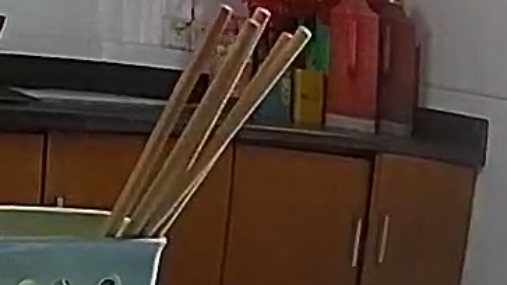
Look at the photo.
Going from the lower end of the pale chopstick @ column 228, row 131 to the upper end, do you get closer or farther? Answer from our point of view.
closer
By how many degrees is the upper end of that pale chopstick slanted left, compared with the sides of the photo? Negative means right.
-36
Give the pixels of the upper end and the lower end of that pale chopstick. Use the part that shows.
column 301, row 26 and column 151, row 235
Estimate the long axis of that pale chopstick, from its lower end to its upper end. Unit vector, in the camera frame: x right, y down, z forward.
x=0.60, y=-0.78, z=-0.17
